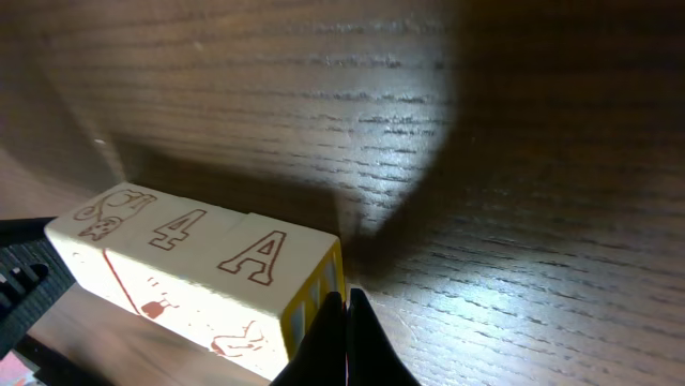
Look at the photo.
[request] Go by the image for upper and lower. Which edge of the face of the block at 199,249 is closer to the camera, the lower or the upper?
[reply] lower
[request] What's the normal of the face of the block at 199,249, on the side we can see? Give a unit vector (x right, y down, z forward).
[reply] [-0.06, -0.83, -0.55]
